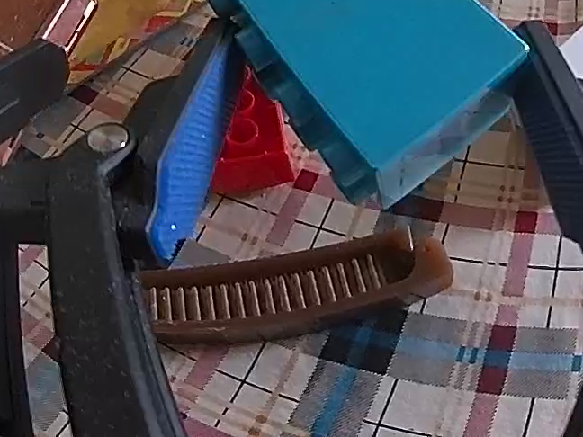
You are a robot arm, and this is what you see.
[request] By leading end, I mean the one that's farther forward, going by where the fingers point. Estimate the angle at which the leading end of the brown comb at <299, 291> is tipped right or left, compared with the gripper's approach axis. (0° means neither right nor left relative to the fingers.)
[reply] 74 degrees right
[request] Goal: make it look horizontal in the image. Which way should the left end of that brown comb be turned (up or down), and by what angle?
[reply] turn it 13 degrees up
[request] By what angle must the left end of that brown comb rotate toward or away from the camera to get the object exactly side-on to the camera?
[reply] turn it 6 degrees toward the camera
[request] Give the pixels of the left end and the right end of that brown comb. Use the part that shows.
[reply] <149, 316> and <445, 247>
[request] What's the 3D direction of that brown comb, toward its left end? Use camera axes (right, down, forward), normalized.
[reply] x=-0.96, y=0.27, z=0.08
